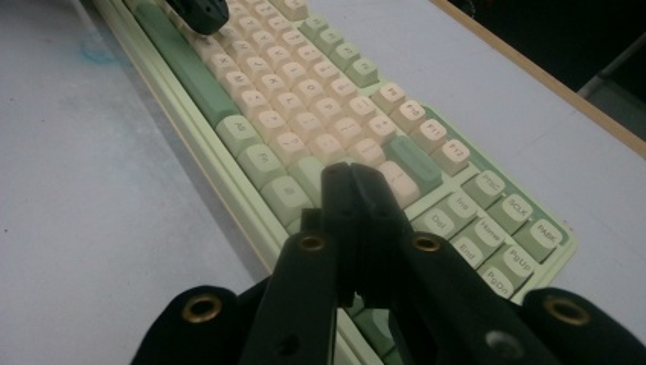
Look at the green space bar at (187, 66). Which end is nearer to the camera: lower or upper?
lower
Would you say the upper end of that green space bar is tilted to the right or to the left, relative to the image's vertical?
left
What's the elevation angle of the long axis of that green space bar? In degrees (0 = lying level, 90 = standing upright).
1°
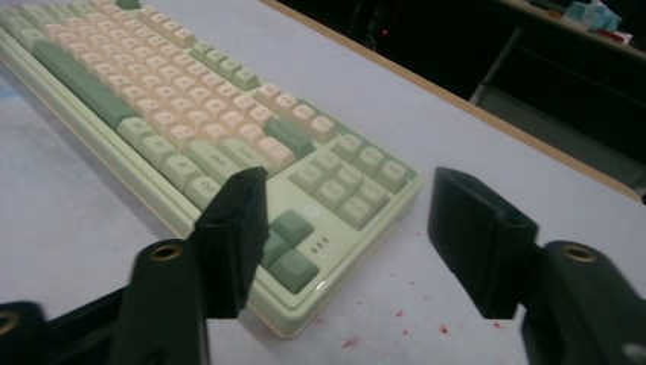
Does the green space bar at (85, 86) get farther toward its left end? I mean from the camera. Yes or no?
yes
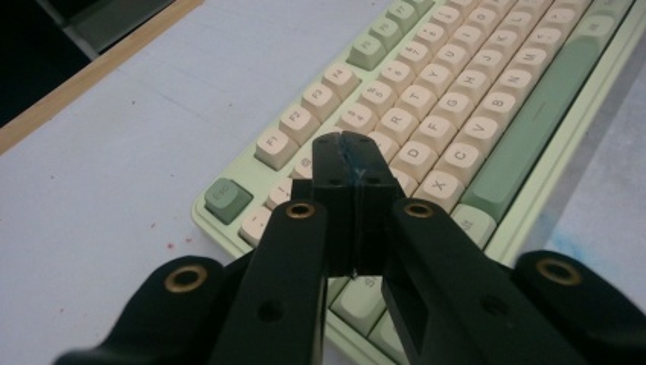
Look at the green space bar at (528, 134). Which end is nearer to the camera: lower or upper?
lower
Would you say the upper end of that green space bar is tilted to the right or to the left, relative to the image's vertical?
right
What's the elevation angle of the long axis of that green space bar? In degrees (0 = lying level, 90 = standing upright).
0°
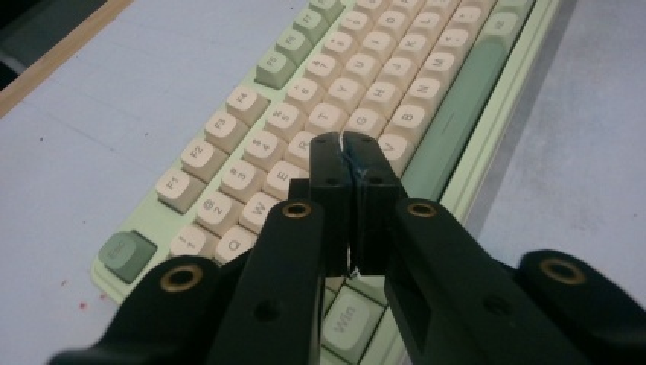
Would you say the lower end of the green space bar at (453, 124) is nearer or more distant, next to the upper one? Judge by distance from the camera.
nearer
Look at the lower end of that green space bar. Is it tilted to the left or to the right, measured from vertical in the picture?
left
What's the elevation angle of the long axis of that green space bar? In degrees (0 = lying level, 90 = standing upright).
0°
